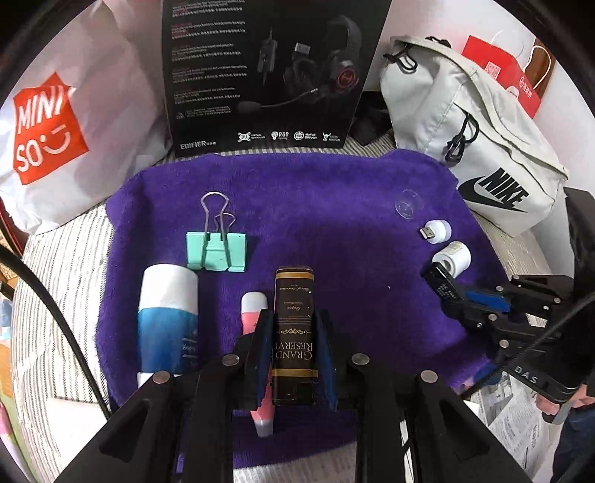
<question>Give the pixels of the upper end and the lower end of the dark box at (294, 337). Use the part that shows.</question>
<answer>(293, 266) and (294, 407)</answer>
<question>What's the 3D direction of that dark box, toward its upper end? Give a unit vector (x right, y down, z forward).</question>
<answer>x=-0.02, y=-0.81, z=0.58</answer>
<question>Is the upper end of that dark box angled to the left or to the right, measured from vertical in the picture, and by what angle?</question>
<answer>to the left by 1 degree</answer>
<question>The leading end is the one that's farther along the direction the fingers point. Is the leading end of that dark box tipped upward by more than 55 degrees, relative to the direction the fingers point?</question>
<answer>no</answer>
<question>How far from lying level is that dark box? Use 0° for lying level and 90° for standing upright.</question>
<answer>1 degree</answer>
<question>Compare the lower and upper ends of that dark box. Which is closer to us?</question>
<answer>the lower end</answer>
